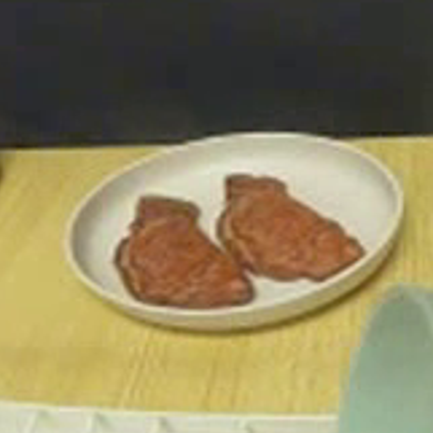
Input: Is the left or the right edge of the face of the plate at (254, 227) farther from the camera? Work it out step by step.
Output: Normal (right, down, forward): (-0.20, -0.78, -0.59)
Result: Left.
